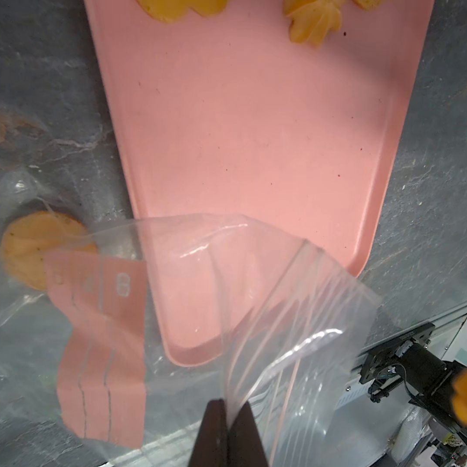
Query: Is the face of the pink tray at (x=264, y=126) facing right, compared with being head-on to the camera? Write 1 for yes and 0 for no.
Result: 1
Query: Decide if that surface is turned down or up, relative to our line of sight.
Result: down
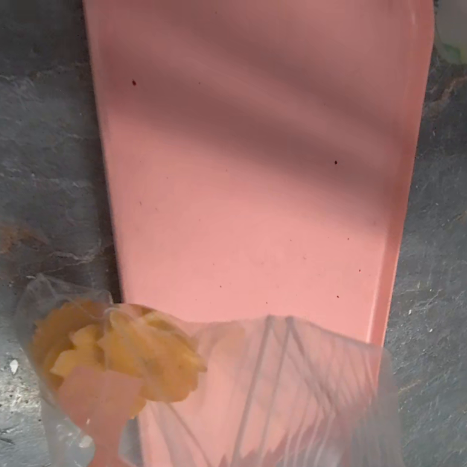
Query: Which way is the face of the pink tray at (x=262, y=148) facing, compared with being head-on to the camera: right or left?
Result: right
